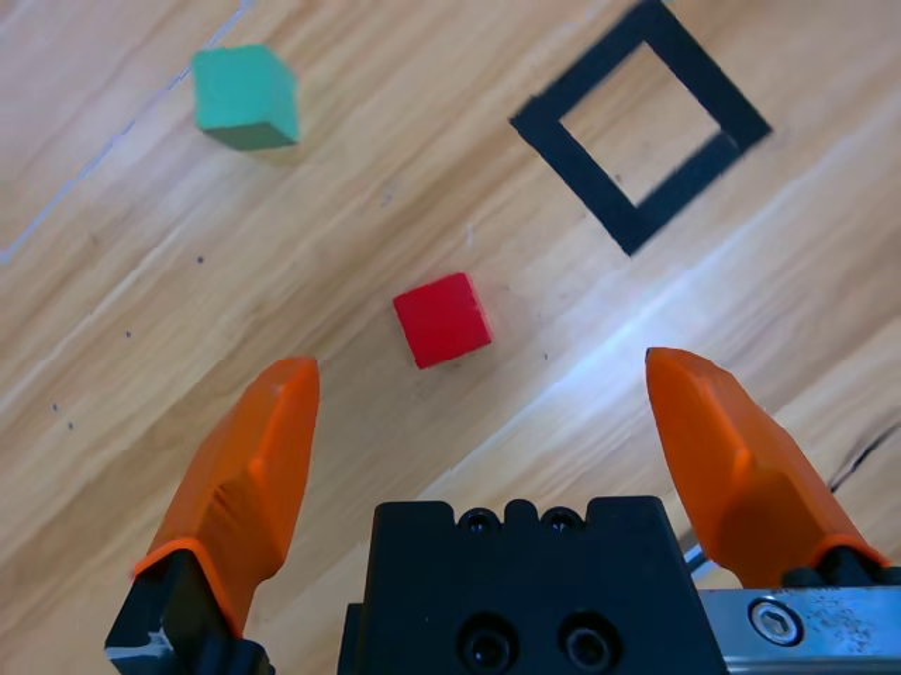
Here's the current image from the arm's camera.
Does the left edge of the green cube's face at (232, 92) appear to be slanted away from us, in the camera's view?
Yes
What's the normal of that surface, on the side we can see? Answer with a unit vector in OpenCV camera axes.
(-0.09, 0.04, -0.99)
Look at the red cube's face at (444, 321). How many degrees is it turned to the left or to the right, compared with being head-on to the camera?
Left by 7 deg
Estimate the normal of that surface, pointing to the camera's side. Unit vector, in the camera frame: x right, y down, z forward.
(-0.11, 0.07, -0.99)
